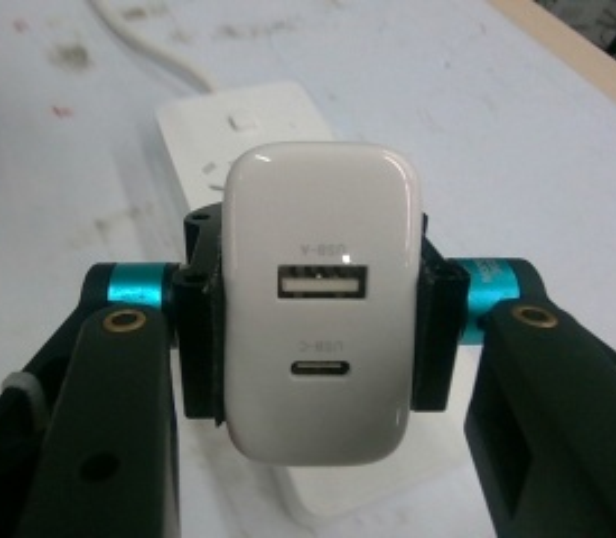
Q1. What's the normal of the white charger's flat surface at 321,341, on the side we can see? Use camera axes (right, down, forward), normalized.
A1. x=0.08, y=0.24, z=-0.97

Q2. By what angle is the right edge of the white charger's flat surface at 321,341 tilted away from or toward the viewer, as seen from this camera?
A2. Away by 6°

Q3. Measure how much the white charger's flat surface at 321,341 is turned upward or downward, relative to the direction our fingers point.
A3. Up by 3°

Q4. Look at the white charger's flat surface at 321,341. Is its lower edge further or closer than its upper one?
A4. Further

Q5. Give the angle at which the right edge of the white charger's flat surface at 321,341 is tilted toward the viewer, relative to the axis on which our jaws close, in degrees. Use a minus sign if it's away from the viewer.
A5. 1

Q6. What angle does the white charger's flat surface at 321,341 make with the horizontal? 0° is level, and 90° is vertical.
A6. 47°

